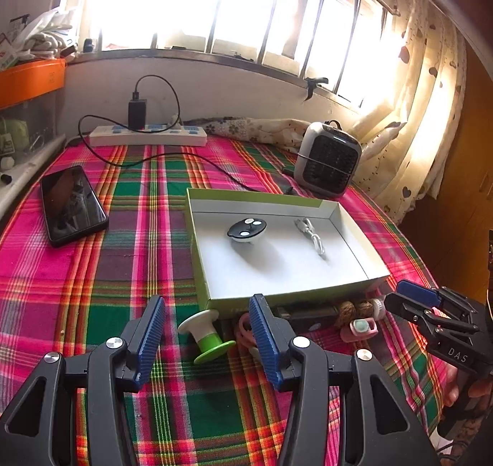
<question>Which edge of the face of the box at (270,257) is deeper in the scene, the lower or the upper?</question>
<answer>upper</answer>
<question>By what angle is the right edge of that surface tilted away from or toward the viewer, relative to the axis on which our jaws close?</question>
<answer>9 degrees away</answer>
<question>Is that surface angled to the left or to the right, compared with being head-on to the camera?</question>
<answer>right</answer>
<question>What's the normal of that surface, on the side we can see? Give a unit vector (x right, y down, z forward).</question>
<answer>x=0.29, y=-0.72, z=-0.64</answer>
